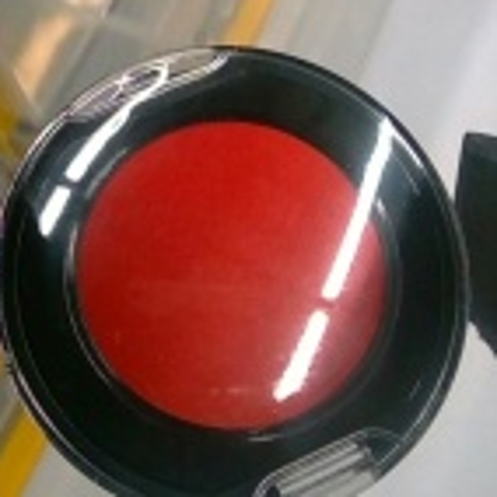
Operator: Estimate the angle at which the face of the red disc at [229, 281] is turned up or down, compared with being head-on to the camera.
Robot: Up by 6°
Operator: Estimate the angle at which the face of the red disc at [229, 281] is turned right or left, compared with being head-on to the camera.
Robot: Right by 5°
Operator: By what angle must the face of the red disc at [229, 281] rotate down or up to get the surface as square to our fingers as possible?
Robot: Turn it down by 34°
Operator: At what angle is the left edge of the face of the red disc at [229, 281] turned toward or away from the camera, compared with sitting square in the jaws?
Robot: 0°
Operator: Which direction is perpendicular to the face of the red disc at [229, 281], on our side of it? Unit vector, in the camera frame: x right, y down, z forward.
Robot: (0.12, -0.14, -0.98)
